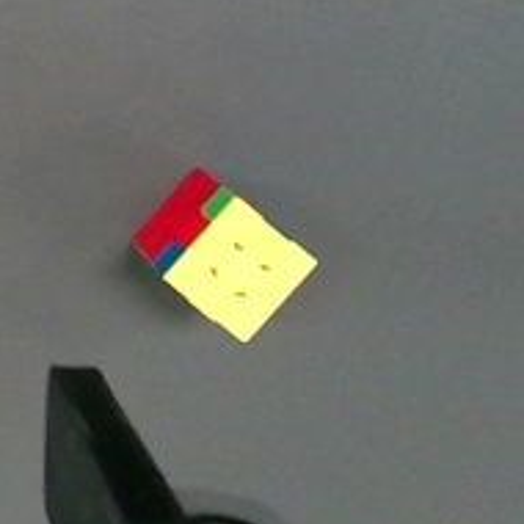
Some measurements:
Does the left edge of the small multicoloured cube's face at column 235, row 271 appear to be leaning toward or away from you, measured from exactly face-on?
Toward
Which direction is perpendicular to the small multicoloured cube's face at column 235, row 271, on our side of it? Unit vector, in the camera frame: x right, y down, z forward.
(0.33, 0.33, -0.88)
